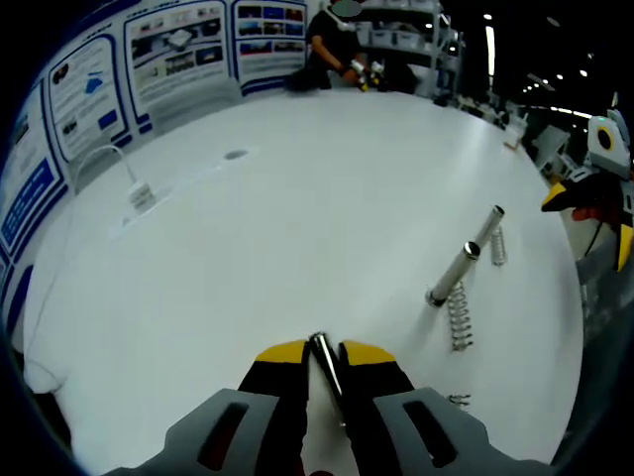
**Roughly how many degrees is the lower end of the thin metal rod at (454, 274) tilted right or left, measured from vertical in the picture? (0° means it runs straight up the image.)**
37 degrees left.

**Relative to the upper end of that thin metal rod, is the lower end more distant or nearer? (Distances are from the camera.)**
More distant.

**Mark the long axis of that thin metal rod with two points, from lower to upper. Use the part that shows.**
(430, 304) and (475, 244)

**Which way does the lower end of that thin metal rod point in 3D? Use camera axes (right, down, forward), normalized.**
x=0.03, y=0.70, z=0.72

